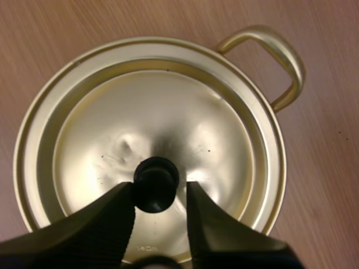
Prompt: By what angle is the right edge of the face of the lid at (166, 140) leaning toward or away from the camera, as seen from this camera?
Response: toward the camera by 6°

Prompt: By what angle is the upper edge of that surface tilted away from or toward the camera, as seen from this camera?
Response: toward the camera by 8°

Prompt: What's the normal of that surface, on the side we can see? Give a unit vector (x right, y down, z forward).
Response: [-0.04, 0.12, -0.99]

